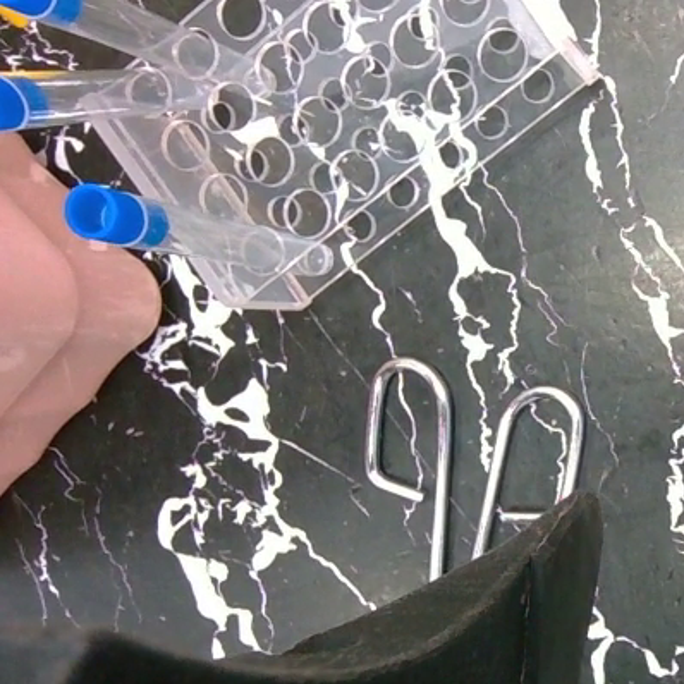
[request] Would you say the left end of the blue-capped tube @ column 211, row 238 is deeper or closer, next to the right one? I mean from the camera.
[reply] closer
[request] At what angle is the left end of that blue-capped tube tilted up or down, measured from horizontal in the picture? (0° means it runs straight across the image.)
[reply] 12° up
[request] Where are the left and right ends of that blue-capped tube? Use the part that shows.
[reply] column 64, row 206 and column 332, row 263
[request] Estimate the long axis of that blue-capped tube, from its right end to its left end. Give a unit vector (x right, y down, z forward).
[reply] (-0.50, -0.01, -0.86)
